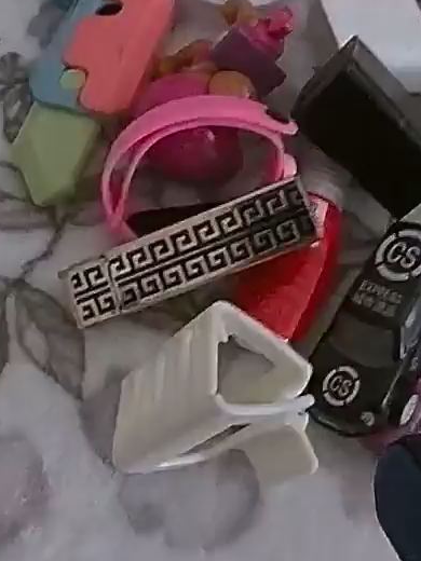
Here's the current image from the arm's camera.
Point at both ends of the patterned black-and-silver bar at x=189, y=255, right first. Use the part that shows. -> x=311, y=207 and x=67, y=302
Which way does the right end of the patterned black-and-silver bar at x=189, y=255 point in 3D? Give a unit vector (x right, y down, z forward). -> [0.92, -0.35, -0.15]
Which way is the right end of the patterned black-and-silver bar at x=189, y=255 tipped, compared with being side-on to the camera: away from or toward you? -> toward
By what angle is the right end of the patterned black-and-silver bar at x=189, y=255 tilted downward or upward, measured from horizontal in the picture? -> 21° up
